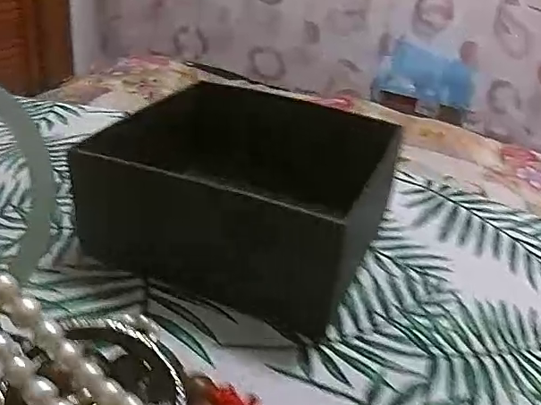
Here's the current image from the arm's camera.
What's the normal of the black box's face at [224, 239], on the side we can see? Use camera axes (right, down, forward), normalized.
(-0.38, 0.40, -0.83)
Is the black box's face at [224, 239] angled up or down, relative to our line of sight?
Down.
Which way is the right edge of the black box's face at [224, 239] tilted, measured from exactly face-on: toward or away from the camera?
Toward.
